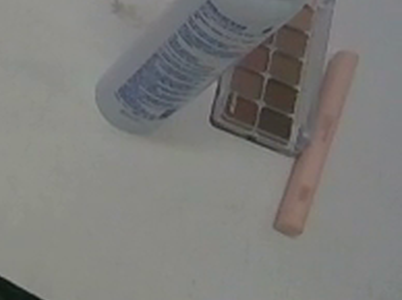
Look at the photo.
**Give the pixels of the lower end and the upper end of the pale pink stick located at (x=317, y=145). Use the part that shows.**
(x=287, y=234) and (x=348, y=51)

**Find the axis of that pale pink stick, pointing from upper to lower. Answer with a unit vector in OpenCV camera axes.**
x=-0.26, y=0.77, z=-0.58

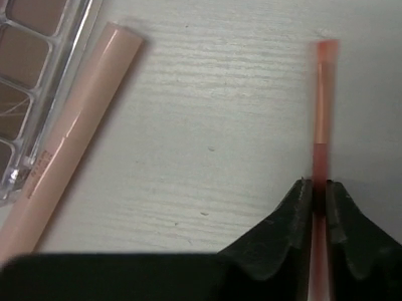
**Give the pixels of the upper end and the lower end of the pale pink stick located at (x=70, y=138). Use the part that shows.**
(x=128, y=27) and (x=5, y=265)

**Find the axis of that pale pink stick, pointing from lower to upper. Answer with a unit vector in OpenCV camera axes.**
x=0.46, y=-0.84, z=-0.29

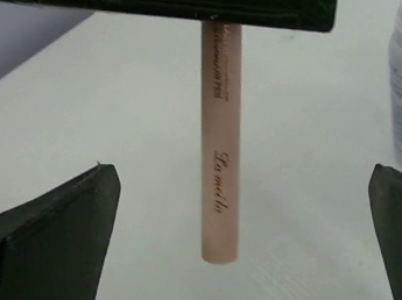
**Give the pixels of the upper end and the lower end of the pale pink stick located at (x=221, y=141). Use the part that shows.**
(x=221, y=22) and (x=221, y=263)

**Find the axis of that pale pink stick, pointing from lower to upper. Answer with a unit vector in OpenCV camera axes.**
x=-0.01, y=-0.98, z=-0.21

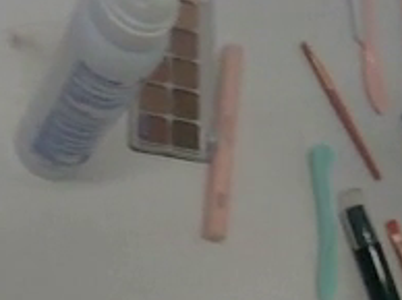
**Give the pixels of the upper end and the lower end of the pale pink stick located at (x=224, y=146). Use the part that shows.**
(x=235, y=46) and (x=213, y=241)

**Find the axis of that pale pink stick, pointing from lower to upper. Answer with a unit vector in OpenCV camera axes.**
x=0.10, y=-0.86, z=0.50

